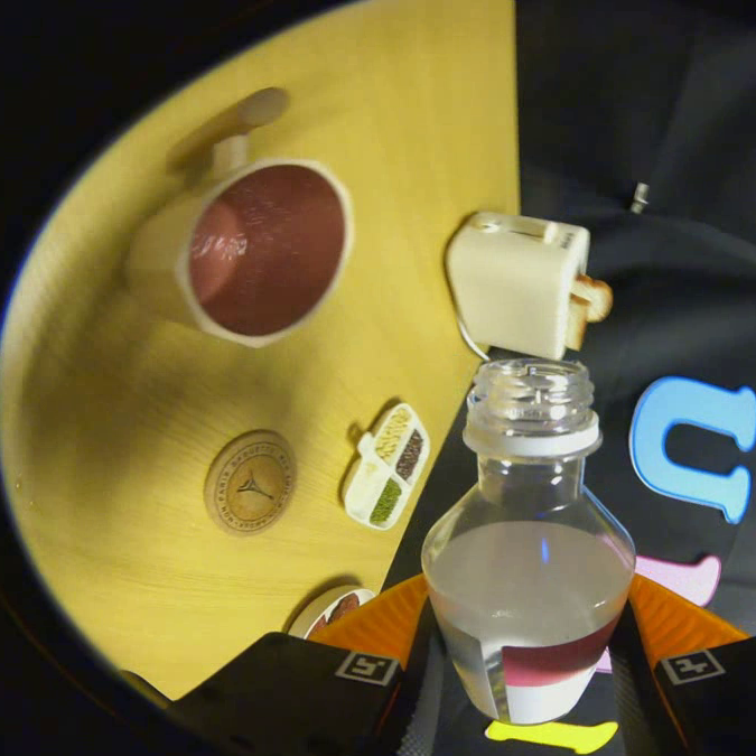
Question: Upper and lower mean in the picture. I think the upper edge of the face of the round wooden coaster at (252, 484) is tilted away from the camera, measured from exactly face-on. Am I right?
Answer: no

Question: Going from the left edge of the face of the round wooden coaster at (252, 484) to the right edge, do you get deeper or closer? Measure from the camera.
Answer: deeper

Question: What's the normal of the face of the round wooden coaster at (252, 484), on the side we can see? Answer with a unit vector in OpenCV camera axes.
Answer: [0.84, 0.14, -0.53]

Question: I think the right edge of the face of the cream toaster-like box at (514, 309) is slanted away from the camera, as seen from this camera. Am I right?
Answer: no

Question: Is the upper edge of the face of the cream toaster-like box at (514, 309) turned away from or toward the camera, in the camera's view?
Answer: toward

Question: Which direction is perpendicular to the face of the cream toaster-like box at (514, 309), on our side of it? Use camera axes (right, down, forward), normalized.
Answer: [-0.48, 0.81, -0.34]

